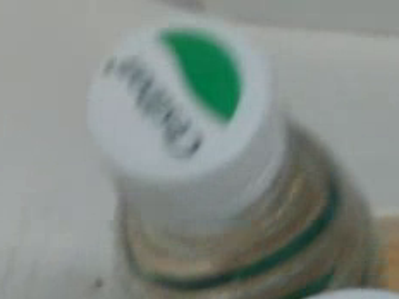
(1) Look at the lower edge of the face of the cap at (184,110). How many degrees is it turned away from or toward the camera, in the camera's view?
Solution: Toward the camera by 29°
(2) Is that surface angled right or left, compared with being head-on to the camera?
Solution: Left
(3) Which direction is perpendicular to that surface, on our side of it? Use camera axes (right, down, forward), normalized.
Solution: [-0.19, -0.45, -0.87]
